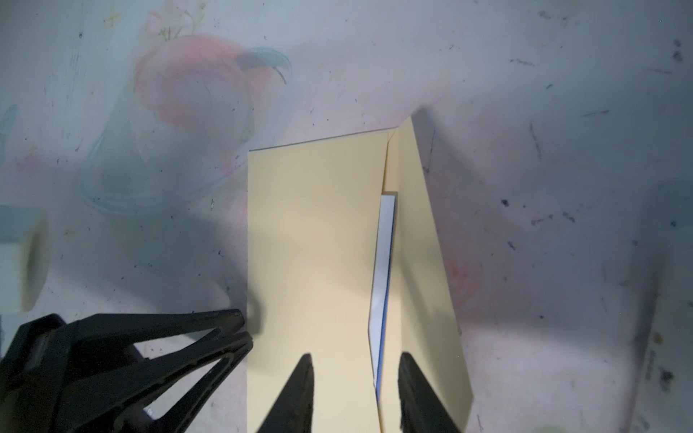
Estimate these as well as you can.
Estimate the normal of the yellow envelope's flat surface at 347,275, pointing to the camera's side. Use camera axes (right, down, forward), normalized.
[-0.38, -0.07, -0.92]
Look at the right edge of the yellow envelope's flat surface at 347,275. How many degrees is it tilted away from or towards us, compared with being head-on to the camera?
23° towards
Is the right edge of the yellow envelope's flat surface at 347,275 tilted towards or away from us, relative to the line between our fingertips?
towards
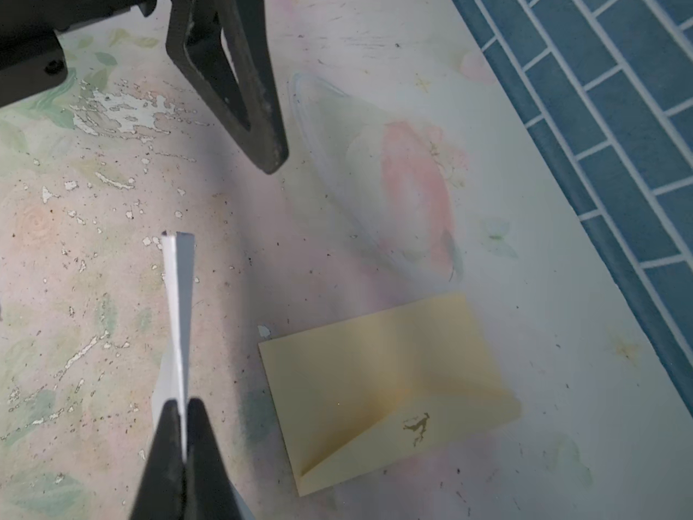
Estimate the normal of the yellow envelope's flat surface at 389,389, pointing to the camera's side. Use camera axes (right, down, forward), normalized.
[0.50, -0.28, -0.82]
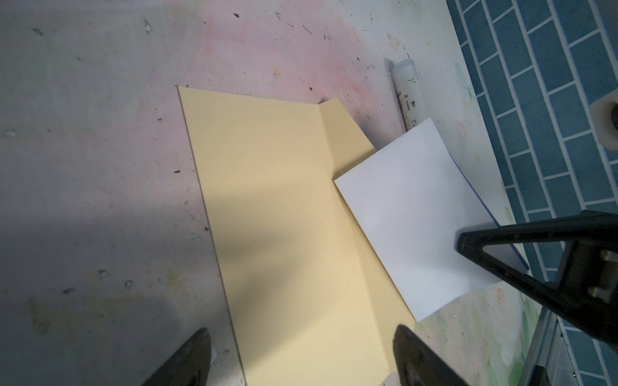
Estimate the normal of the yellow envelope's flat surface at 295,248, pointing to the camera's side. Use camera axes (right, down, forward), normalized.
[0.57, -0.26, -0.78]
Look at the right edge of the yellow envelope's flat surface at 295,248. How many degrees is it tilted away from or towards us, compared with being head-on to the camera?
31° away
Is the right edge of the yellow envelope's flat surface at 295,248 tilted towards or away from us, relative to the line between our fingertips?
away
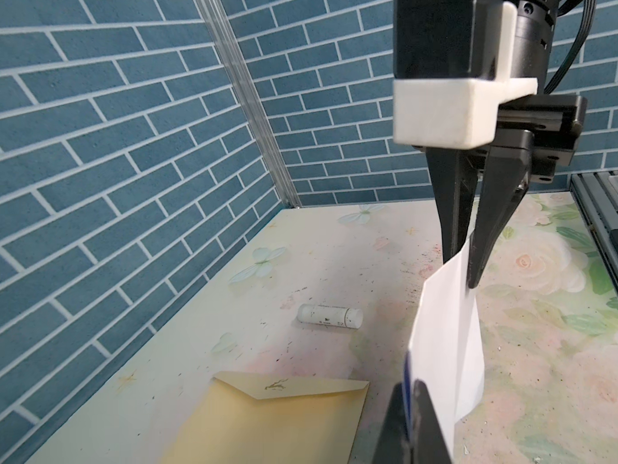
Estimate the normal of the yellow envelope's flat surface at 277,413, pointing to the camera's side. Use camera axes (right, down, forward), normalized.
[-0.35, -0.82, -0.46]
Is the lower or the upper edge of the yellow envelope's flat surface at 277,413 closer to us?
lower
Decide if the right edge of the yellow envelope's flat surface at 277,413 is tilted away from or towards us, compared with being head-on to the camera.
towards
